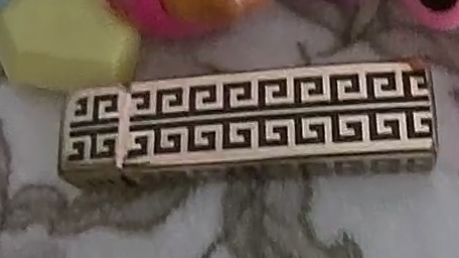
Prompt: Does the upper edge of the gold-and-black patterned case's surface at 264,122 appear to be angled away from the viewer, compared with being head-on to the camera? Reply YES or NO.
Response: YES

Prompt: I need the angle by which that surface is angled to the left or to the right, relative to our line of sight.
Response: 11° left

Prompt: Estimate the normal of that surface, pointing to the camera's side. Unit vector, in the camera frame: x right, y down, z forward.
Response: x=-0.23, y=-0.33, z=-0.92

